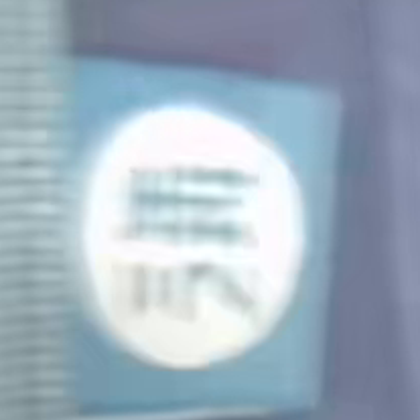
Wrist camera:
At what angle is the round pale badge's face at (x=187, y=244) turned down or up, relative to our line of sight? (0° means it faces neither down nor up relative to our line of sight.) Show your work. Normal (right, down, forward): (0.57, -0.07, -0.82)
Result: up by 3°
